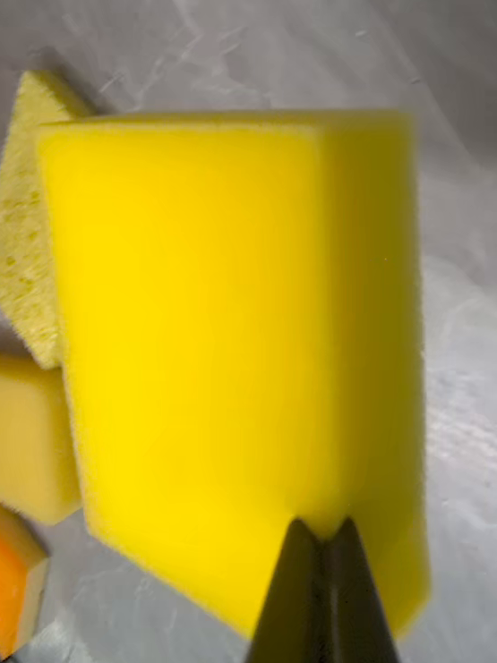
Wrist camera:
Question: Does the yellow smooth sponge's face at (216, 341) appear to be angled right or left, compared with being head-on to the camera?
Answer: left

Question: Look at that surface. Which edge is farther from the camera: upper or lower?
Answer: lower

